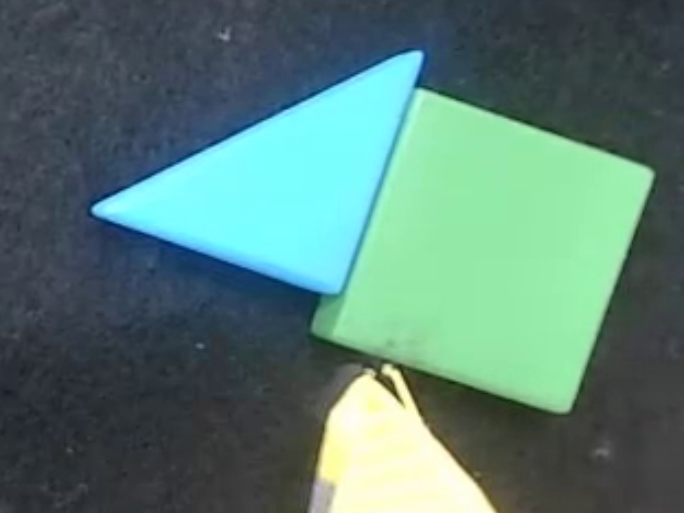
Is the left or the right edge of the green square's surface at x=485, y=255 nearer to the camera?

Left.

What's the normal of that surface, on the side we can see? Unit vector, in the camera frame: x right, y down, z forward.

x=0.41, y=0.09, z=-0.91

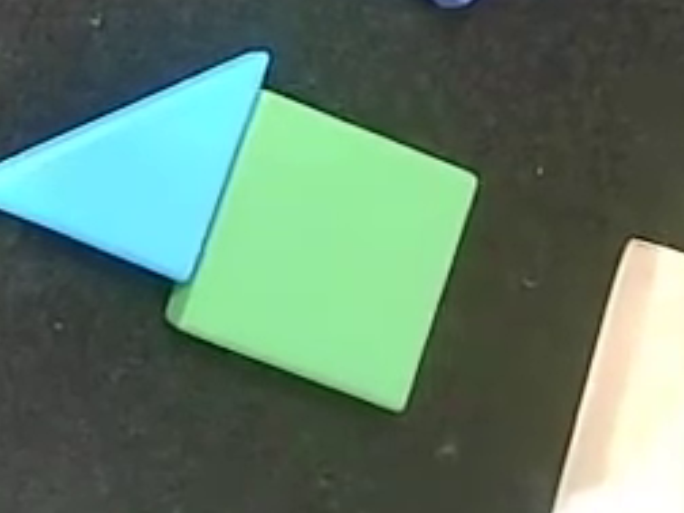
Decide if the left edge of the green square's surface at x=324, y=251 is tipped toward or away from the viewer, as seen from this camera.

Toward.

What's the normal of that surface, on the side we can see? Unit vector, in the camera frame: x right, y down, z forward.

x=0.41, y=0.17, z=-0.90

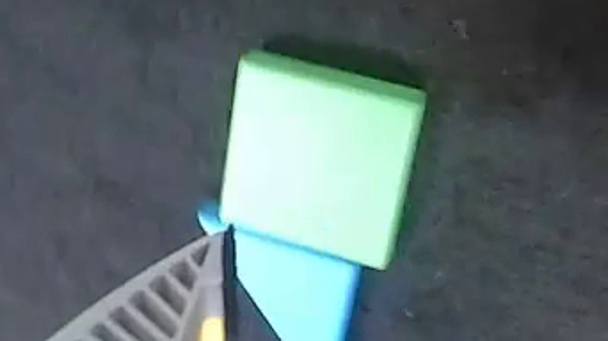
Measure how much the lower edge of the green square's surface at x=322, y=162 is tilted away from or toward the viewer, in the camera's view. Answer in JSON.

{"direction": "away", "degrees": 21}

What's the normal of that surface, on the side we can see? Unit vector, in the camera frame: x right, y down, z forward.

x=-0.27, y=0.36, z=-0.89

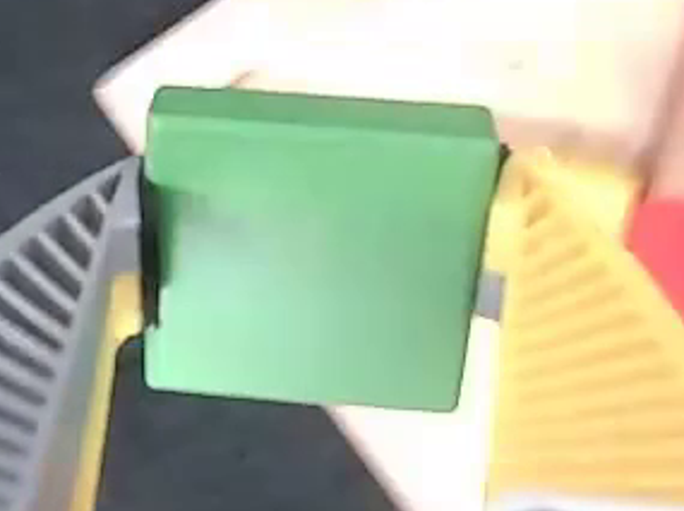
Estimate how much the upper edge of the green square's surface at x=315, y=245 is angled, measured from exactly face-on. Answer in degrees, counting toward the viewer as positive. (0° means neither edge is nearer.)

32

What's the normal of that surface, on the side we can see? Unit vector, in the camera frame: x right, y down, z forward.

x=-0.03, y=0.53, z=-0.85

